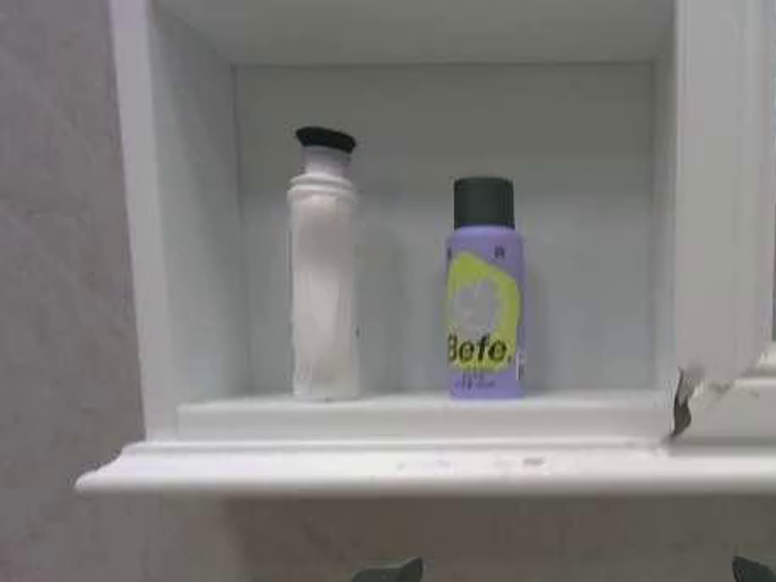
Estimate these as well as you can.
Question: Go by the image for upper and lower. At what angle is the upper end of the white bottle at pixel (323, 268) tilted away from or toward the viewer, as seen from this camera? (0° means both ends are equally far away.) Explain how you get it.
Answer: Ends: upper (317, 127); lower (329, 398)
Axis, lower to upper (right, down, forward): x=-0.02, y=-1.00, z=0.08
Result: away by 7°

